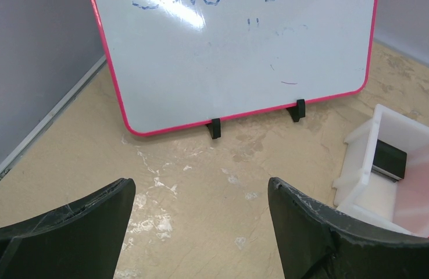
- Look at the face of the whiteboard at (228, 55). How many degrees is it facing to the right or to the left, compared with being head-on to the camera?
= 17 deg right
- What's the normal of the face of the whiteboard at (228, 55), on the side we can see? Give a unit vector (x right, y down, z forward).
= (0.24, 0.35, -0.90)
